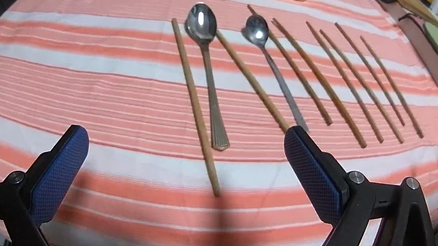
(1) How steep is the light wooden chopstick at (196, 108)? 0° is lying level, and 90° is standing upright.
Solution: 1°.
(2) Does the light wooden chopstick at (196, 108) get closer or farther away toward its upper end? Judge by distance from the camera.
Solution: Farther away.
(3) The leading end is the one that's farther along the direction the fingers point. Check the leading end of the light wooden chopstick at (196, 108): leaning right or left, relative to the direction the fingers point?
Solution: Left.
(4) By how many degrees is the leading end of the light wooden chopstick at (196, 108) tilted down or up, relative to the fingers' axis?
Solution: Up by 30°.
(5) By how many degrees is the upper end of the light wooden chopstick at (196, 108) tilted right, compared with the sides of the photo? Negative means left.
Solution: -14
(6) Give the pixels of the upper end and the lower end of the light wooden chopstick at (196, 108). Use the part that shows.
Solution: (174, 18) and (218, 196)
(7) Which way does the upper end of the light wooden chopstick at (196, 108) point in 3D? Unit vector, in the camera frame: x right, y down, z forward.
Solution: (-0.26, -0.86, 0.45)
